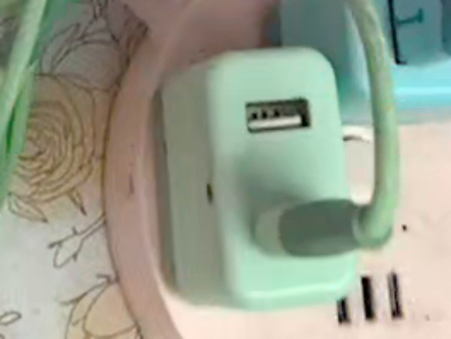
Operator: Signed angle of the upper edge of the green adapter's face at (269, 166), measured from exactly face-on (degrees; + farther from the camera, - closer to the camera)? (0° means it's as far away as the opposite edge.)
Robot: 5
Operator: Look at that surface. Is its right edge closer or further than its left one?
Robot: Further
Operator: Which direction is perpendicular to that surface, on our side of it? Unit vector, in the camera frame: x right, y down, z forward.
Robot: [0.27, -0.07, -0.96]
